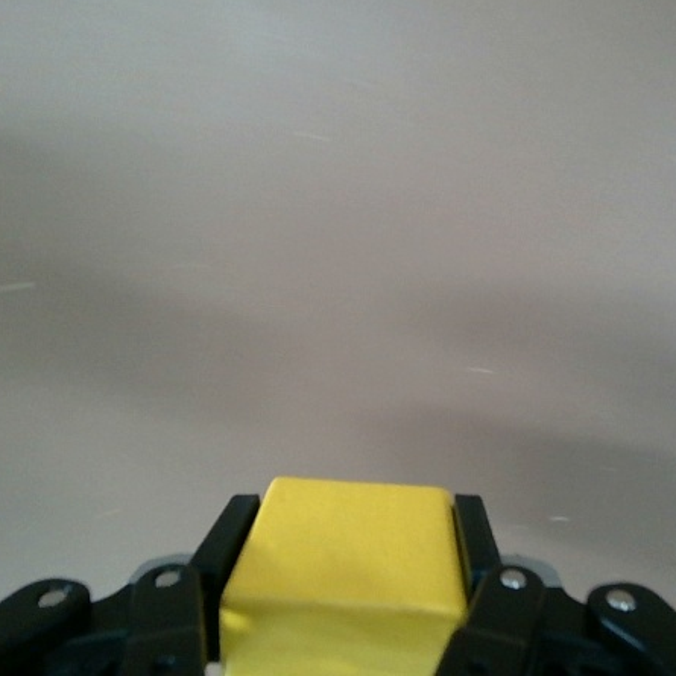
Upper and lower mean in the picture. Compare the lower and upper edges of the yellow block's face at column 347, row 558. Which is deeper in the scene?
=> upper
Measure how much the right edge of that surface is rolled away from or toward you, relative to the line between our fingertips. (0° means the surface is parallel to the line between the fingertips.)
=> away by 2°
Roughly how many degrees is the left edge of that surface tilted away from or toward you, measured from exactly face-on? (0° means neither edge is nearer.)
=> away by 1°
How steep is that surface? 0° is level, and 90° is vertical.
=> 89°
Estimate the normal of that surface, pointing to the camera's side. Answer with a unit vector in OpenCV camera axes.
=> [0.00, -0.96, -0.28]
